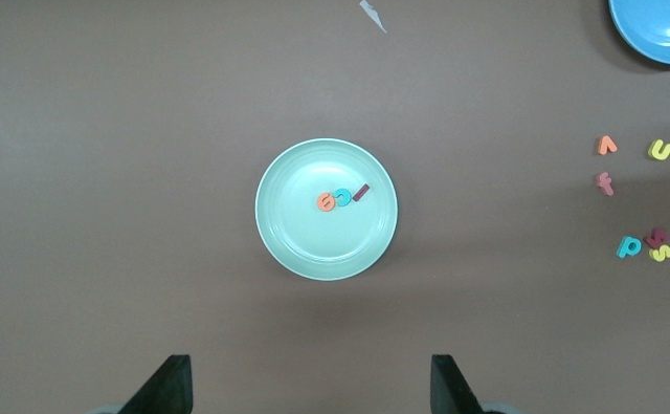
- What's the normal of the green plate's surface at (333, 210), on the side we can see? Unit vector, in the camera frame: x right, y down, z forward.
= (-0.06, 0.11, -0.99)
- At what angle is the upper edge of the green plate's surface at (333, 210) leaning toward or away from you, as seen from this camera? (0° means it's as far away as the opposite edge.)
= 6 degrees toward.
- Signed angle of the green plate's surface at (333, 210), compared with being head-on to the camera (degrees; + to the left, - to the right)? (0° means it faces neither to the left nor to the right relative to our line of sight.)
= 4
